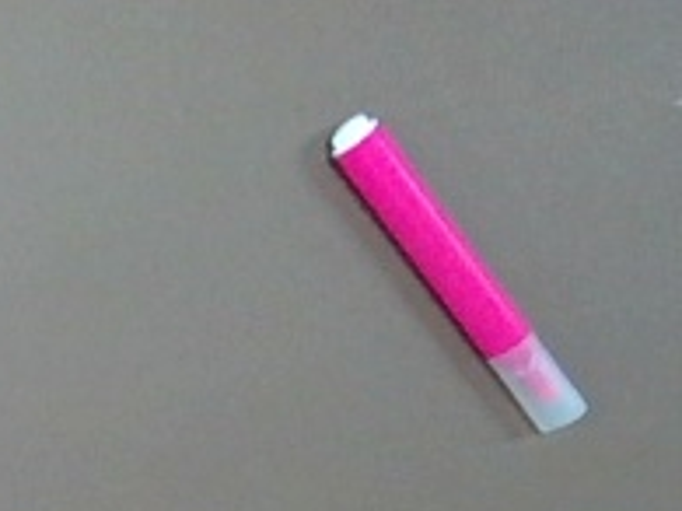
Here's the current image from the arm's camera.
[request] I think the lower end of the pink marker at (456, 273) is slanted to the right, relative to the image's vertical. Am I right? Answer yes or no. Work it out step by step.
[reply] Ends: lower (569, 424); upper (343, 124)
Result: Yes.
